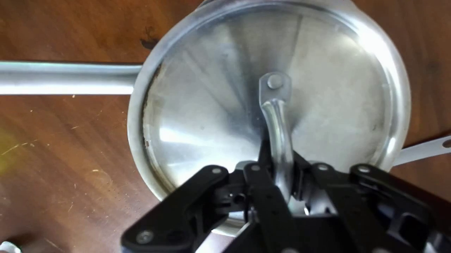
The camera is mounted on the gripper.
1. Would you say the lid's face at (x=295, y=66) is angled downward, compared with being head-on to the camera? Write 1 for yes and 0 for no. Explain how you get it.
Normal (right, down, forward): x=-0.03, y=0.41, z=-0.91
Result: 1
